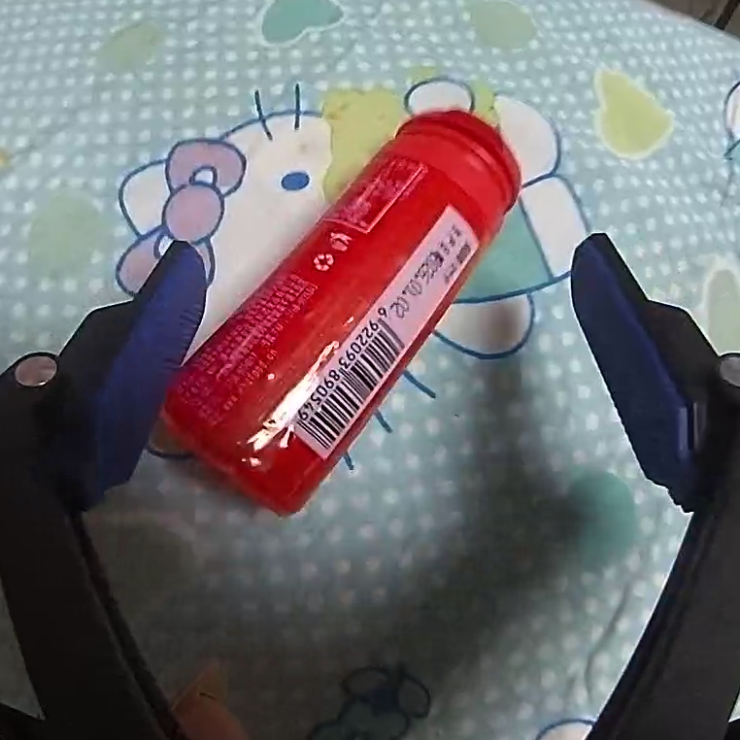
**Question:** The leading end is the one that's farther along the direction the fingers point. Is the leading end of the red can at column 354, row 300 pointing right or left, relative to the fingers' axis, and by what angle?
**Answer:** 34° right

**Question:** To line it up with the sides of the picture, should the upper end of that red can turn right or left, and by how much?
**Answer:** turn it 36° left

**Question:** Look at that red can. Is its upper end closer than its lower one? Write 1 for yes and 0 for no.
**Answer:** 0

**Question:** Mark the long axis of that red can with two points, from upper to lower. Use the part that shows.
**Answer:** column 481, row 119 and column 220, row 474

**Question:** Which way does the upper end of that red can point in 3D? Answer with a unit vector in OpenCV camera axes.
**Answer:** [0.52, -0.79, 0.32]

